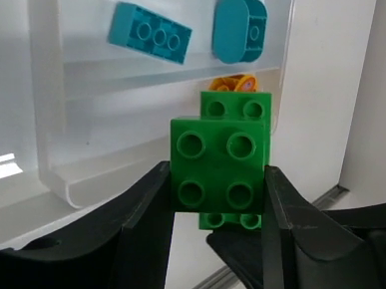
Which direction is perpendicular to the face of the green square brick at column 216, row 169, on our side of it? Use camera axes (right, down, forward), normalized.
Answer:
x=-0.21, y=0.00, z=-0.98
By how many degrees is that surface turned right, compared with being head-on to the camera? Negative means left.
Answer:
-9
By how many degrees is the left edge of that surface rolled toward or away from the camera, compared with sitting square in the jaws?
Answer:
7° away.
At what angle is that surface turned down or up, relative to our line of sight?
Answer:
4° down.
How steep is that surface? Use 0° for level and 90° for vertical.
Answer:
63°.
